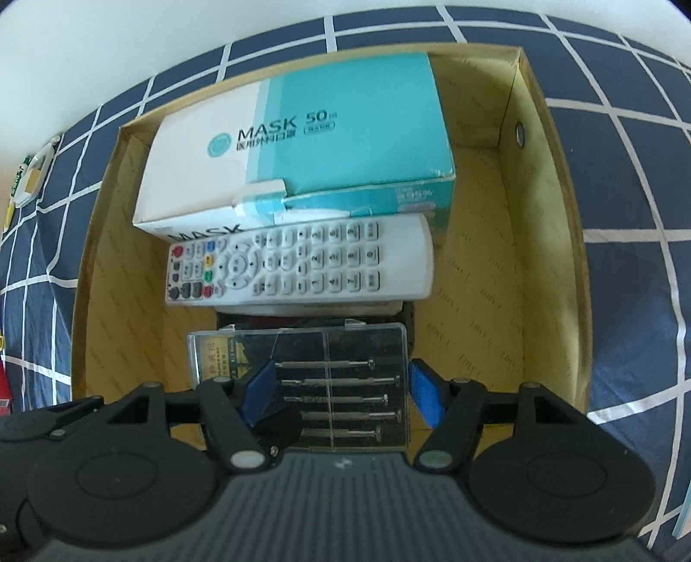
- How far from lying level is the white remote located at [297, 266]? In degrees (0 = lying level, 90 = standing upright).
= 2°
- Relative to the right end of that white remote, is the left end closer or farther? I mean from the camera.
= farther
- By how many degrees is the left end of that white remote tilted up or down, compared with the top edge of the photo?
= 5° down
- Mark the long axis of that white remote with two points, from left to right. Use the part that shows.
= [163, 279] and [433, 256]
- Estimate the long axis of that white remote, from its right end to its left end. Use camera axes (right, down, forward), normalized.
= (-0.97, 0.06, 0.23)
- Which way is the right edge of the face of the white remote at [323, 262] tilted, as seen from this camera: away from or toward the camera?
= toward the camera
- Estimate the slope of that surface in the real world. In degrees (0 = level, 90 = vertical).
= 6°
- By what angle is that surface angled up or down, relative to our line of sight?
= 11° up
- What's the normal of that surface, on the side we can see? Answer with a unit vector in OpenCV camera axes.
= (-0.23, -0.13, -0.97)
